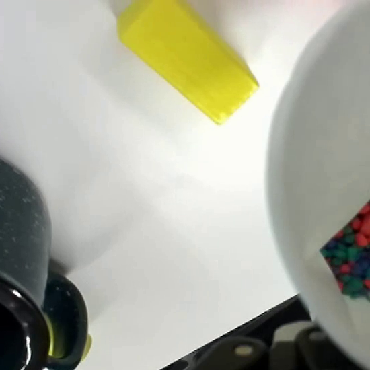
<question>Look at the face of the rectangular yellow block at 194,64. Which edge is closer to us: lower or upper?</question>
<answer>The upper edge.</answer>
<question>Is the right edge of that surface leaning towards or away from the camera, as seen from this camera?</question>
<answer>Away from the camera.</answer>
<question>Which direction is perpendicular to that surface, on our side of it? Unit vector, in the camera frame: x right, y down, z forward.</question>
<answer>x=0.13, y=0.52, z=-0.84</answer>
